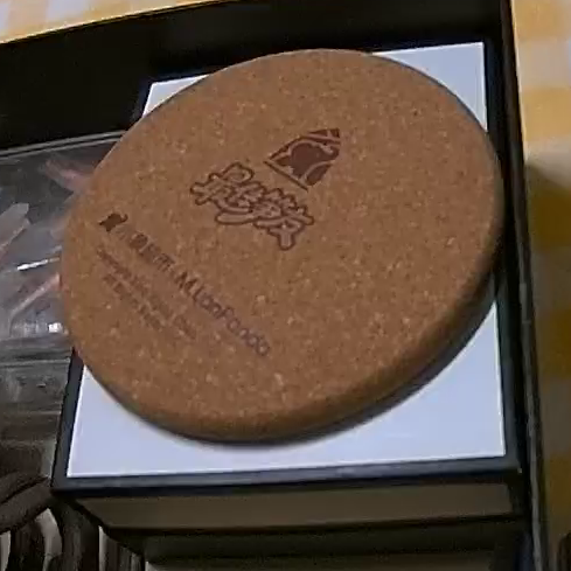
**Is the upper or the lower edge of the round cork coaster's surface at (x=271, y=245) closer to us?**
lower

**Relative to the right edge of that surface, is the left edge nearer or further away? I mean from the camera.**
further away

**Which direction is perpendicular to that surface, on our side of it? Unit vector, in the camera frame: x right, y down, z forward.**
[-0.27, -0.52, -0.81]

